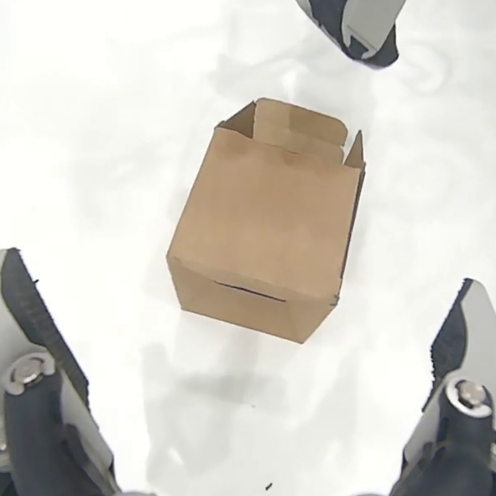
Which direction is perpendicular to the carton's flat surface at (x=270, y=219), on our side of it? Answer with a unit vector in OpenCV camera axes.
(0.08, -0.42, -0.90)
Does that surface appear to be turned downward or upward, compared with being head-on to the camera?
Upward
